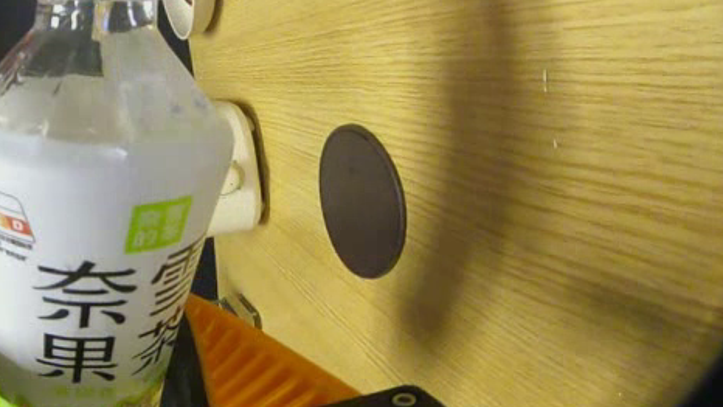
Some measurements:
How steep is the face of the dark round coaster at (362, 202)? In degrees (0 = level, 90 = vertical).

1 degree

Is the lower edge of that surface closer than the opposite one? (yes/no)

no

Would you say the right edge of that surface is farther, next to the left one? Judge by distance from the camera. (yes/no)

no

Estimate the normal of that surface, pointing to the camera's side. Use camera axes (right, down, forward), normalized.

x=-0.80, y=0.19, z=-0.57

